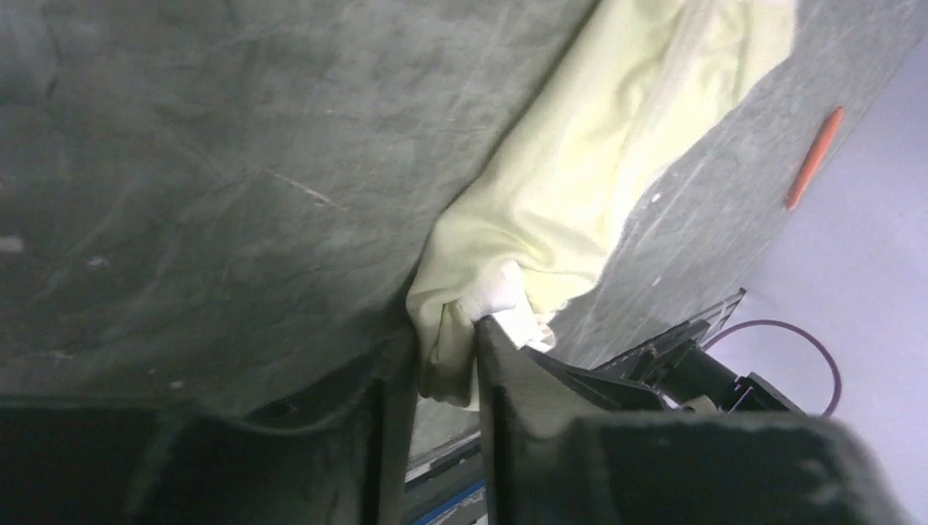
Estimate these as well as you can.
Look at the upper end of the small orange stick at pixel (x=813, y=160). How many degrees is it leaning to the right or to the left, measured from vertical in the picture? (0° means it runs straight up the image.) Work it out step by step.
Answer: Ends: upper (x=841, y=106); lower (x=787, y=209)
Result: To the right by 28°.
